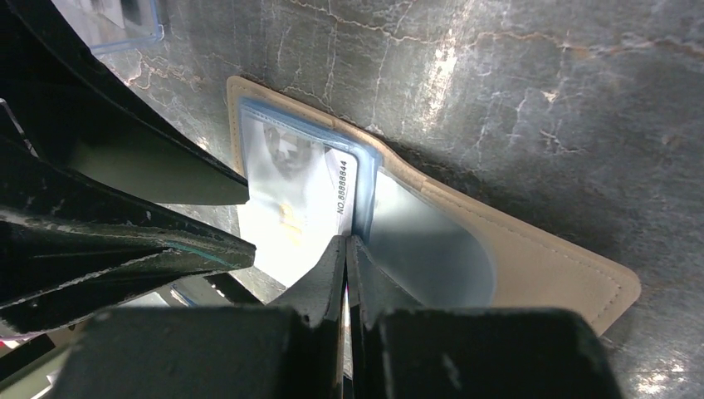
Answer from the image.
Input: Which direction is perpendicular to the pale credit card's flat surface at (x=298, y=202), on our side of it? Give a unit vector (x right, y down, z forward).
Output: [-0.56, 0.43, -0.71]
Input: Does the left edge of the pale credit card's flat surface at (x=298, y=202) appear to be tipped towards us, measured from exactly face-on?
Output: no
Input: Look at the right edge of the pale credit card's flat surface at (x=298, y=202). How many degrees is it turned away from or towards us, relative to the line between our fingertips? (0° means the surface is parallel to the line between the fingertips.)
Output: 34 deg towards
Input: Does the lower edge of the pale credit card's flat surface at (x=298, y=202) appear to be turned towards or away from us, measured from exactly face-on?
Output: away
